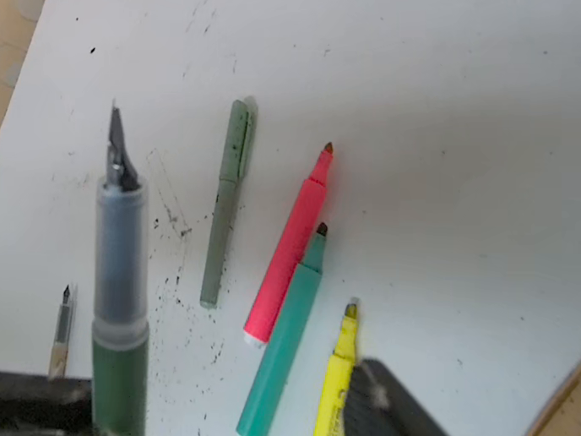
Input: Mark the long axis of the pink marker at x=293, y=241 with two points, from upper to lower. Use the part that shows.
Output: x=332, y=144 and x=252, y=342
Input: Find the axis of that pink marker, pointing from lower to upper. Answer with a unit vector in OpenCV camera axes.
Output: [0.42, -0.91, 0.06]
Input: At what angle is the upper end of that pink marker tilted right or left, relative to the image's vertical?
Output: right by 22°
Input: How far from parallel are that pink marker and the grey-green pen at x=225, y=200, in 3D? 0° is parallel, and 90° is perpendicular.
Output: 15°
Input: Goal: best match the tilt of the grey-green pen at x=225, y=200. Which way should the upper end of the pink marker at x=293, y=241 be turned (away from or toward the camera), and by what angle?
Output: turn it away from the camera by 6°
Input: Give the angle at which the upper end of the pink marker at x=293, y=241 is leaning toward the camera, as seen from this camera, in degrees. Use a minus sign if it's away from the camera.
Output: -2
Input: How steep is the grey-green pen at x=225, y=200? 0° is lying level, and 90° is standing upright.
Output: 2°
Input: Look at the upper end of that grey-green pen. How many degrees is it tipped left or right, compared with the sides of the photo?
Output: right by 11°
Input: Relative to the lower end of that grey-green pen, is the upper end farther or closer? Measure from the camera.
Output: farther
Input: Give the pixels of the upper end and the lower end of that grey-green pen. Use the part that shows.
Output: x=244, y=100 and x=206, y=307
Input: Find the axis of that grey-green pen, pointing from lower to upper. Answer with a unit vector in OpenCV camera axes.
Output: [0.18, -0.97, 0.16]
